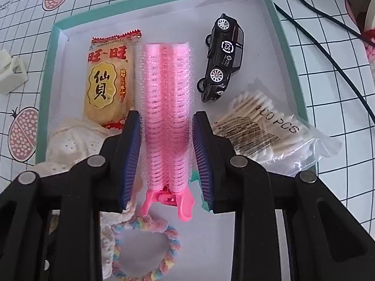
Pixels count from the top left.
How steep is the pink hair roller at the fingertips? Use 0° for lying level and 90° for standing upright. 35 deg.
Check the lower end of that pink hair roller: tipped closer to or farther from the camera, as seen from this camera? Farther from the camera.
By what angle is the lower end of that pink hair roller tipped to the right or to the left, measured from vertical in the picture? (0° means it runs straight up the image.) 2 deg to the right.
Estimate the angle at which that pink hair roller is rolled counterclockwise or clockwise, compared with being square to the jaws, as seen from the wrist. 3 deg counterclockwise.
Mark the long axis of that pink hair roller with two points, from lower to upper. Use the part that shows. <171, 221> and <163, 43>
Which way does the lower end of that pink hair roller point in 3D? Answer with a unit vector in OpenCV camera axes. (0.01, 0.86, 0.50)
